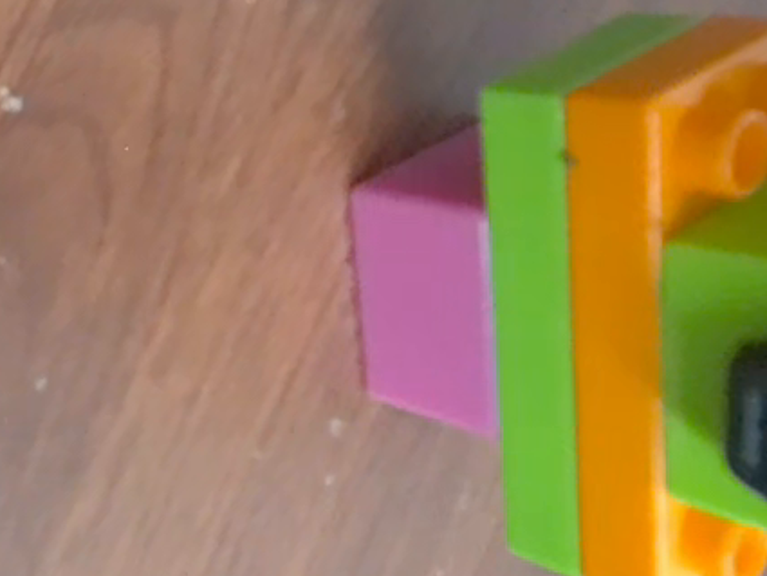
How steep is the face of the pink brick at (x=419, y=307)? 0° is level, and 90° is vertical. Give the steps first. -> Normal (right, down, forward): (-0.51, 0.38, -0.77)
Up: (0.81, 0.21, -0.55)
Result: 85°
